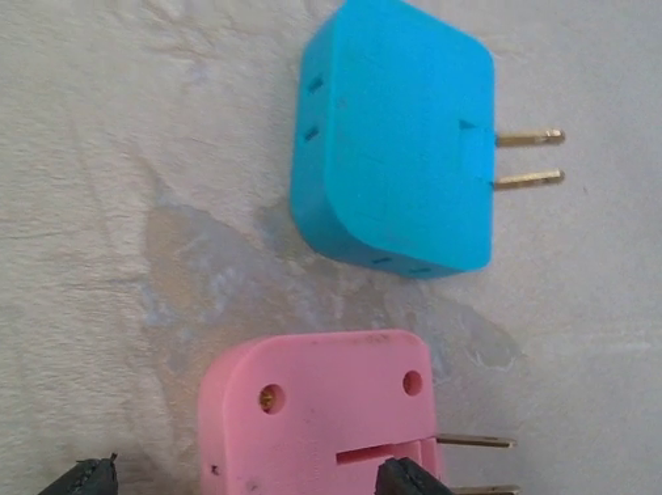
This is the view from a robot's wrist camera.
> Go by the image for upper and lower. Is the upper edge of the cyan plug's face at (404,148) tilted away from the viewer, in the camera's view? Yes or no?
yes
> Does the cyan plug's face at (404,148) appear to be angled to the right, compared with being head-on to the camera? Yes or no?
yes
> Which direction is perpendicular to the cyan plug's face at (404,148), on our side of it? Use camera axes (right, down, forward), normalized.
x=0.56, y=-0.19, z=-0.80
